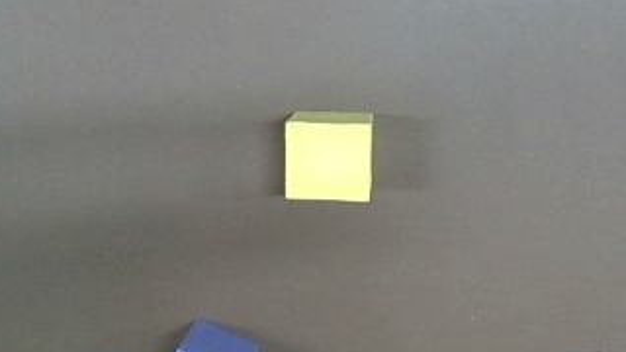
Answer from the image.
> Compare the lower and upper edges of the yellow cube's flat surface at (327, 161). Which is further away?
lower
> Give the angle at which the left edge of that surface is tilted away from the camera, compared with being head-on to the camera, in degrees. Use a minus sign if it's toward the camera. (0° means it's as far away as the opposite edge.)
6
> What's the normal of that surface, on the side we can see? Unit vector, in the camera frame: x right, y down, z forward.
x=-0.11, y=0.22, z=-0.97
